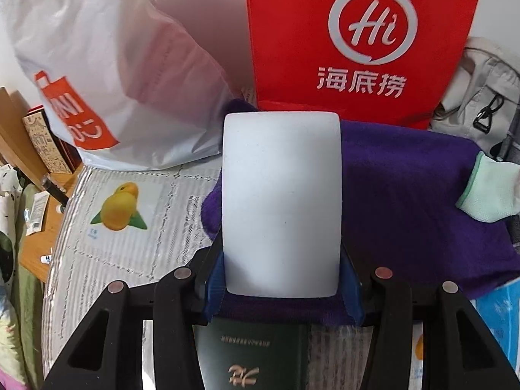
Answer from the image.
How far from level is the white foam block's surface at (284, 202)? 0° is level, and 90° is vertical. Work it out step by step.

Normal (right, down, forward): [-0.11, 0.01, -0.99]
Up: [-0.08, -0.46, -0.88]
Result: 28°.

